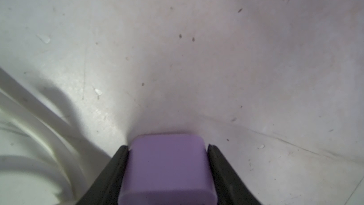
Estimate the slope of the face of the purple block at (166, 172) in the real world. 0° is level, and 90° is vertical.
80°.
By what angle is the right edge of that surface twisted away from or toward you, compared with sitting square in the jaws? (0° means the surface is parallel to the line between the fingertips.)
Away by 3°.
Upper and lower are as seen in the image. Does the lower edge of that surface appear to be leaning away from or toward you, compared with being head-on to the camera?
Toward.
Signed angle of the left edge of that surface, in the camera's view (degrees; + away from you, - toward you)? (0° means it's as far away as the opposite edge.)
-1
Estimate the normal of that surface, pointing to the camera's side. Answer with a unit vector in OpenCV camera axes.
(0.09, -0.72, -0.69)
